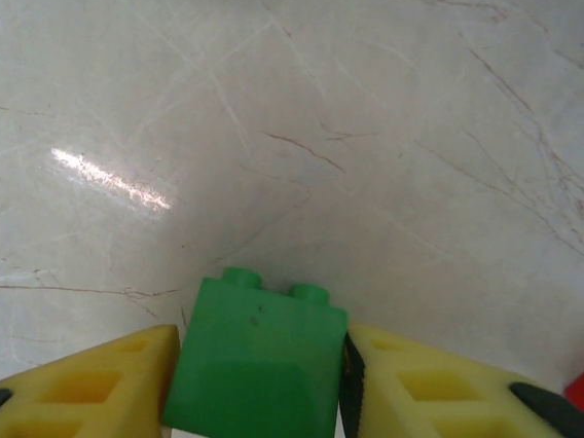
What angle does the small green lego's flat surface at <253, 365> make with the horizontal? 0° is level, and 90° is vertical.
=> 38 deg
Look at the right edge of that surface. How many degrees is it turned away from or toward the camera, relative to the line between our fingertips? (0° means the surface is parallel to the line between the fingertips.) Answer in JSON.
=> {"direction": "toward", "degrees": 1}
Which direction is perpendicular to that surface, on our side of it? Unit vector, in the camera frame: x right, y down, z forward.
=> x=0.06, y=-0.32, z=-0.95
